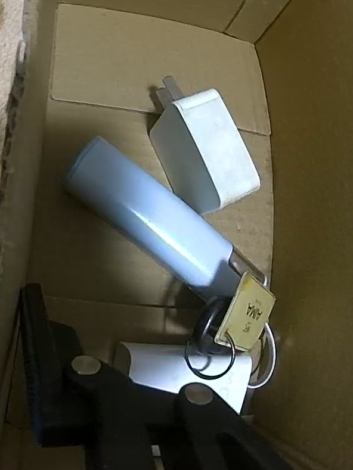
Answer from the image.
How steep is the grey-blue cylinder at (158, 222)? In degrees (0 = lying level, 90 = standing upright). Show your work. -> Ends: right (236, 289); left (75, 159)
Axis, left to right (right, down, forward): (0.76, 0.60, 0.26)
Up: (0.34, -0.17, -0.93)
Result: 5°
